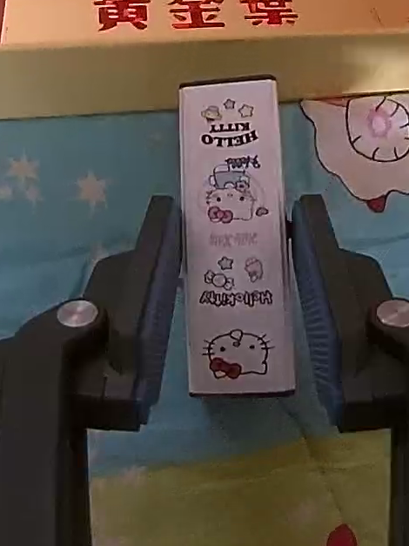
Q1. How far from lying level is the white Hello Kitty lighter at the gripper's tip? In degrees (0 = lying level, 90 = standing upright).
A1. 16°

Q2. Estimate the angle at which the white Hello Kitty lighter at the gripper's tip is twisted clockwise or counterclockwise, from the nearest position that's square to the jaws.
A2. 5° CCW

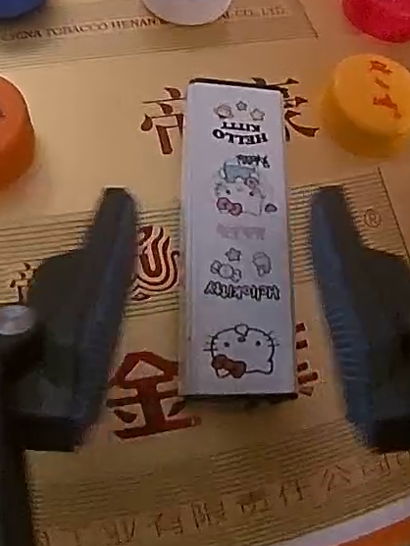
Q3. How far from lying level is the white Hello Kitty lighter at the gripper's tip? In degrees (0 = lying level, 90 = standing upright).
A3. 8°

